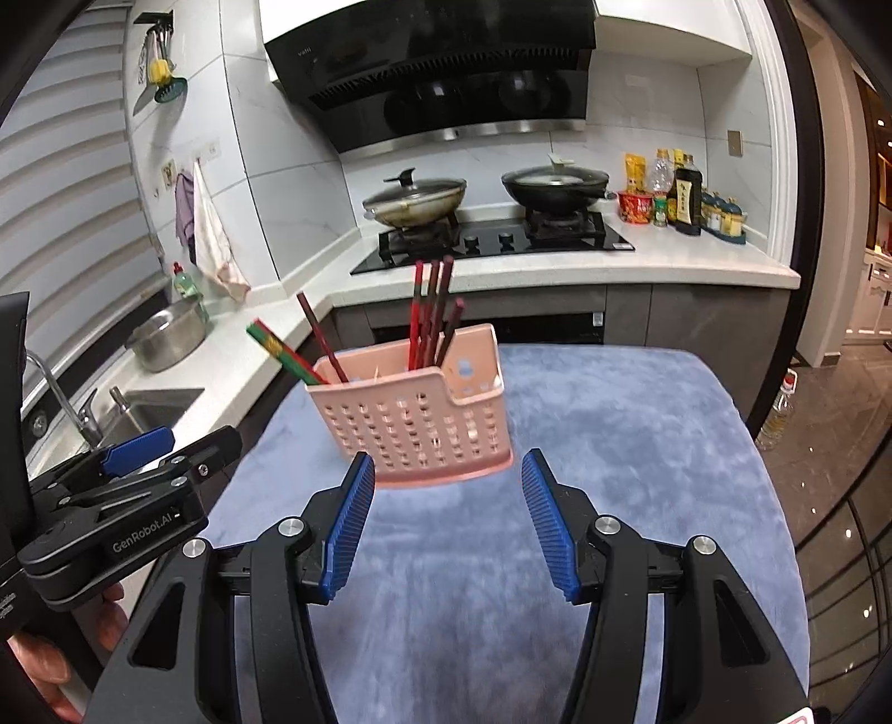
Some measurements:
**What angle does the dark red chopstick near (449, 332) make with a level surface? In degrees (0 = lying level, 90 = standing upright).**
61°

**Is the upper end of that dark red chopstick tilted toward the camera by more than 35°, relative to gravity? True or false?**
False

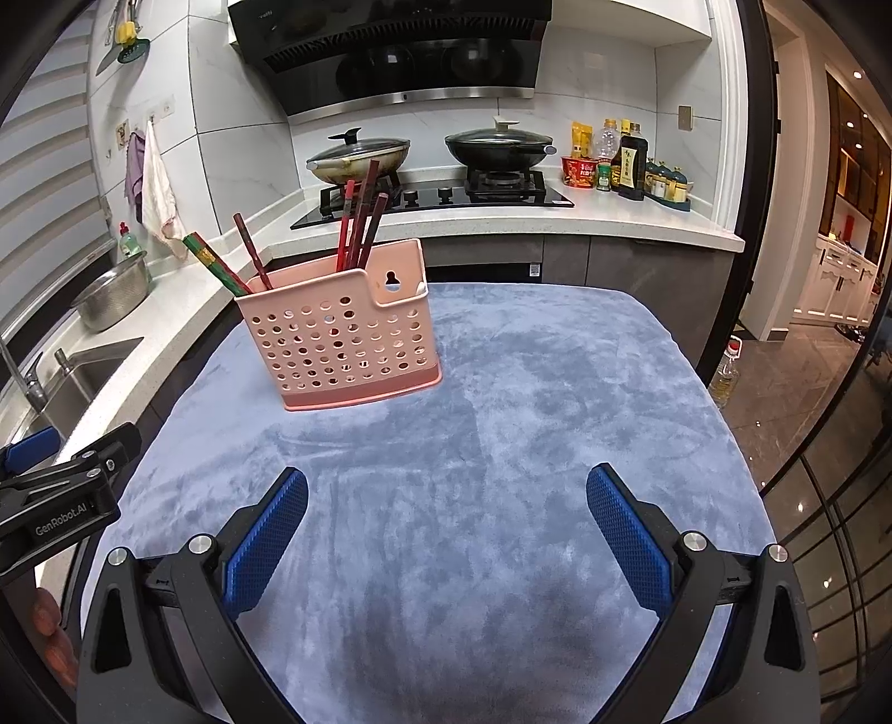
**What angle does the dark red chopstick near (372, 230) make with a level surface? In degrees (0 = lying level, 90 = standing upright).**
60°

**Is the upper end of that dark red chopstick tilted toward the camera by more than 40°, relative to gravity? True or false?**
False

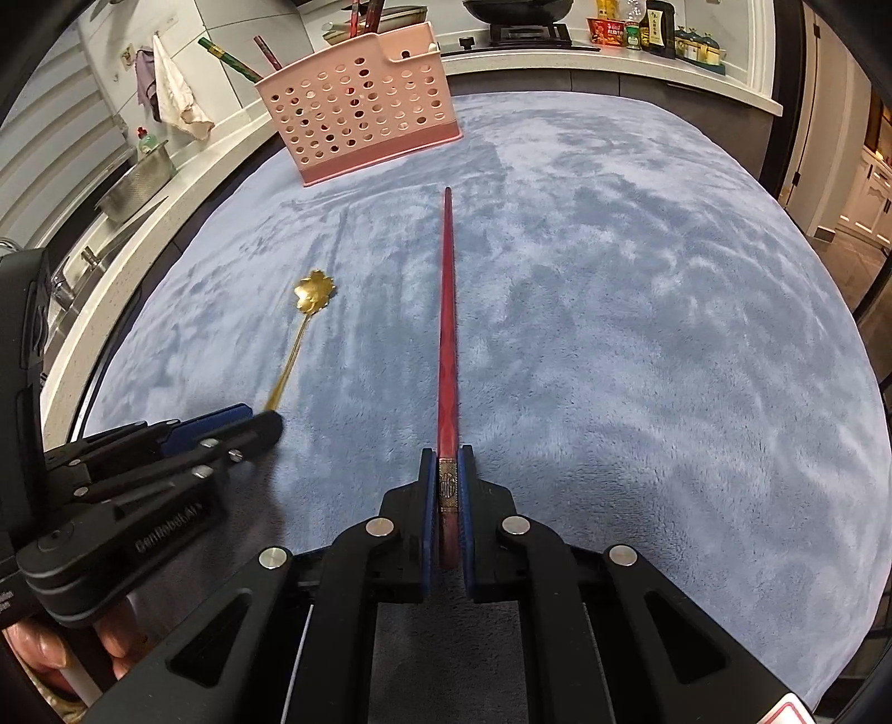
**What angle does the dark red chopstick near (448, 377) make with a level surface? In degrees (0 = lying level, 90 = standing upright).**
2°

